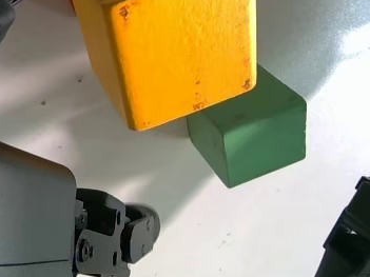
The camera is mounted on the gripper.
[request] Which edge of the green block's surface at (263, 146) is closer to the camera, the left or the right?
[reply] Left
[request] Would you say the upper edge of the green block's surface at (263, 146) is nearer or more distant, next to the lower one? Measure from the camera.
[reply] Nearer
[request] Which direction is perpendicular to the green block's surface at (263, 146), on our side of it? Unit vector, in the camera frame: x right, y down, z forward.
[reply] [0.41, 0.59, -0.70]
